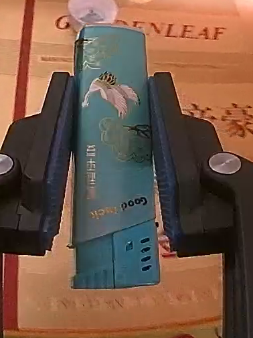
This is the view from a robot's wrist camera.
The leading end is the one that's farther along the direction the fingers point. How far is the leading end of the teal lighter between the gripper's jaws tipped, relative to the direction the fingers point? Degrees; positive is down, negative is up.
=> -37
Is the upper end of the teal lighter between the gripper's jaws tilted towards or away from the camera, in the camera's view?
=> away from the camera
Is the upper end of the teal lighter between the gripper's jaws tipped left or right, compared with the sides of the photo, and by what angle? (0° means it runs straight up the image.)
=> left by 1 deg
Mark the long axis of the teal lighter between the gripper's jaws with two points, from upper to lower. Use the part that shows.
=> (112, 24) and (117, 288)
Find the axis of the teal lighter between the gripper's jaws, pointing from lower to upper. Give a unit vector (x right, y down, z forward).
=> (-0.03, -0.98, 0.19)
